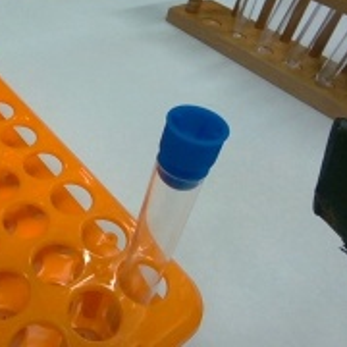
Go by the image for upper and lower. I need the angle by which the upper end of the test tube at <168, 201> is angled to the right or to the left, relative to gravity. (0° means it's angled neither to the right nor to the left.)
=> 0°
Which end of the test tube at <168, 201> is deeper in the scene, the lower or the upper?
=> The lower end
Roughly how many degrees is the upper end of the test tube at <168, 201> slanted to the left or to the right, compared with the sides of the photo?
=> To the right by 21°
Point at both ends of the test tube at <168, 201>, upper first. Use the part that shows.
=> <205, 108> and <130, 299>
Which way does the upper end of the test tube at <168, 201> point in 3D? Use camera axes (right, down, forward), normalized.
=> x=0.27, y=-0.71, z=-0.65
